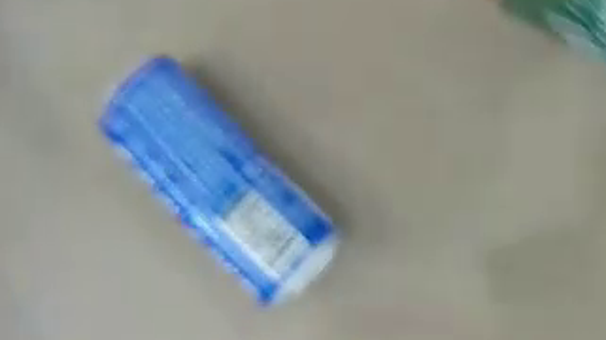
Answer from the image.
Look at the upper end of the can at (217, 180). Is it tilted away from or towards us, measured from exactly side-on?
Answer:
Away
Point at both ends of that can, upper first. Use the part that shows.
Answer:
(130, 73) and (310, 283)
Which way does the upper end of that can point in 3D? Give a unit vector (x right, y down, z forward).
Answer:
(-0.67, -0.71, 0.21)
